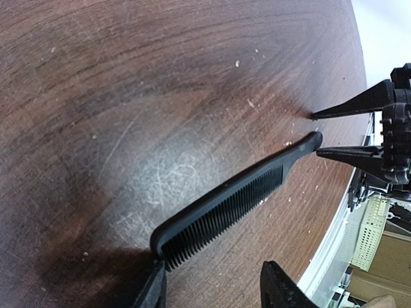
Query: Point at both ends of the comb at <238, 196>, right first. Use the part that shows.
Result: <319, 132> and <153, 254>
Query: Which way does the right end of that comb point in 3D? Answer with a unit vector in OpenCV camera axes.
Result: (0.74, -0.37, 0.56)
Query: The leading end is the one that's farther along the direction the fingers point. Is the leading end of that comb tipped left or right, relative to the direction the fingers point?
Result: right
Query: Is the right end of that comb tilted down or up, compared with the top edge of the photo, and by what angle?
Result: up by 36 degrees
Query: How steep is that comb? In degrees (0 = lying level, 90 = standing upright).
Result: 0 degrees
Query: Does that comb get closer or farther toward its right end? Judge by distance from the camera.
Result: farther
